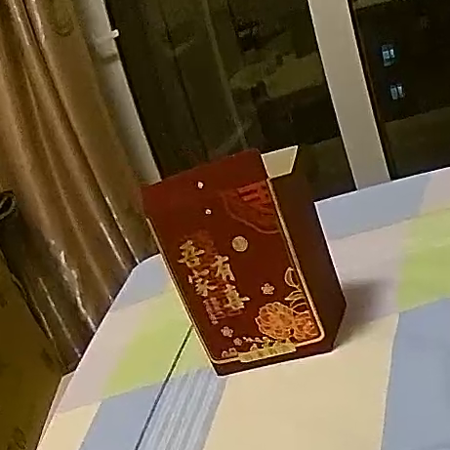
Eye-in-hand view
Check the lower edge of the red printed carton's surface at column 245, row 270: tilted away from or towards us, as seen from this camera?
away

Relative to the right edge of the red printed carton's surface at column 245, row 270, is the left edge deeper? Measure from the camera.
yes

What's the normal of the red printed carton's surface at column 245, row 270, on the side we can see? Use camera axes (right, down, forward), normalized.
x=-0.33, y=0.43, z=-0.84

